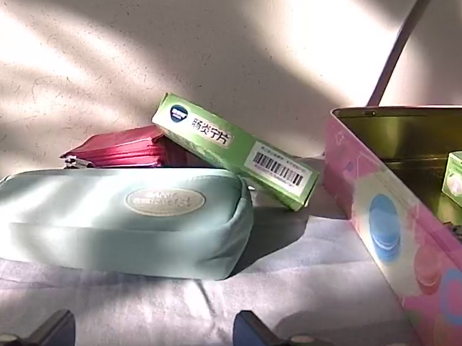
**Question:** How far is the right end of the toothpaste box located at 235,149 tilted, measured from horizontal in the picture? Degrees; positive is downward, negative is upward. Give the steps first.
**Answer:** Ends: right 310,194; left 158,106
Result: 30

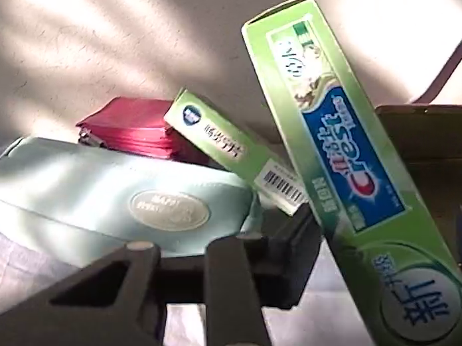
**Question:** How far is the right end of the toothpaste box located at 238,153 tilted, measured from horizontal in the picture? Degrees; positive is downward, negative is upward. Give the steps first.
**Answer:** Ends: right 305,203; left 173,100
Result: 38

